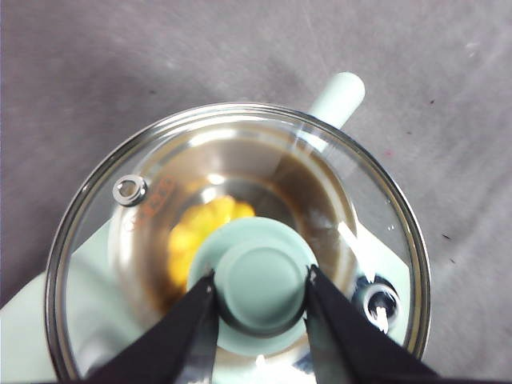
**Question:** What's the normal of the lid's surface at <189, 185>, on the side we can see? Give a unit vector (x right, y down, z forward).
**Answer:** [0.12, -0.08, -0.99]

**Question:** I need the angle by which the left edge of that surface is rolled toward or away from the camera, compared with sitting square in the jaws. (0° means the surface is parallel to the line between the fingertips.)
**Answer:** 8 deg toward the camera

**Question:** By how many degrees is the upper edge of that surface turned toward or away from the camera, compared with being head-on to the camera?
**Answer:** 6 deg away from the camera

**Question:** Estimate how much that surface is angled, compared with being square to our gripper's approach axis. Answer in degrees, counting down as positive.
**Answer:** -25

